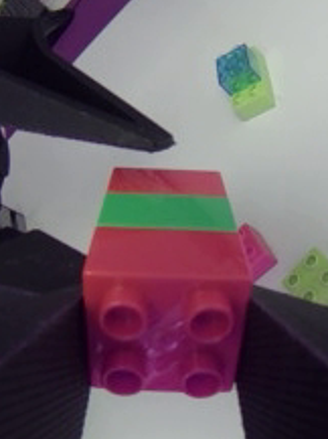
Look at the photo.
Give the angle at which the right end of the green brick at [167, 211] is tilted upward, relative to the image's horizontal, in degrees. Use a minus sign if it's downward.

-3

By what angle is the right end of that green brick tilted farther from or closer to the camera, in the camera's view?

3 degrees farther from the camera

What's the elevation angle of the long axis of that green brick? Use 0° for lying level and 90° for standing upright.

44 degrees

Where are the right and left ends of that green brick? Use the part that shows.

[236, 214] and [98, 207]

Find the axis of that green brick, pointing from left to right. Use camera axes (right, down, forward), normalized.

x=1.00, y=0.05, z=0.05

